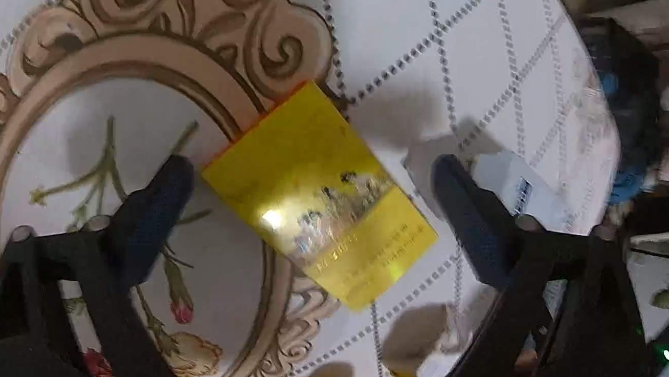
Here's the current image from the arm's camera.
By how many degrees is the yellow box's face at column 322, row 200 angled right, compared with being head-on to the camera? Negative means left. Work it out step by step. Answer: Normal (right, down, forward): [0.28, 0.23, -0.93]
Result: 14
